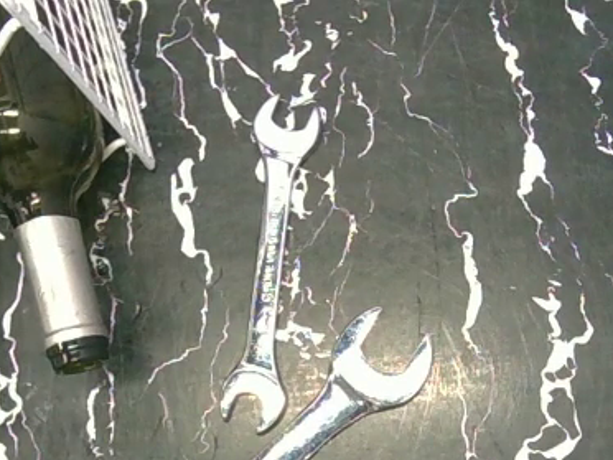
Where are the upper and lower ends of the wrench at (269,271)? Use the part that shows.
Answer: (289,99) and (250,432)
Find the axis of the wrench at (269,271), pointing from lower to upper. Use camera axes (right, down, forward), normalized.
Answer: [0.11, -0.95, 0.30]
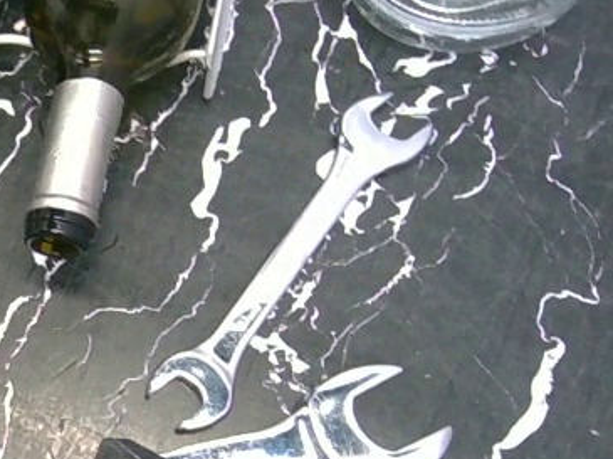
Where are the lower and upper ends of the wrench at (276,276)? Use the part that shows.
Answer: (167,422) and (405,104)
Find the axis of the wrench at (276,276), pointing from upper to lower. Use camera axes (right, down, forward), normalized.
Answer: [-0.48, 0.74, -0.47]
